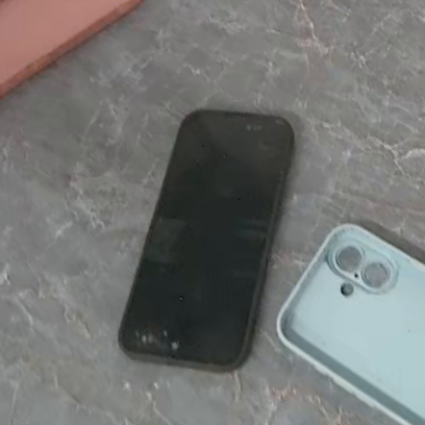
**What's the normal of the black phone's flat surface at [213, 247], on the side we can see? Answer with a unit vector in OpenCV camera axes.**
x=-0.25, y=-0.43, z=-0.87

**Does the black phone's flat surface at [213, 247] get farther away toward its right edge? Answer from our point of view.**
no

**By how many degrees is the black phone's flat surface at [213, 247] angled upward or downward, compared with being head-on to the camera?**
23° upward

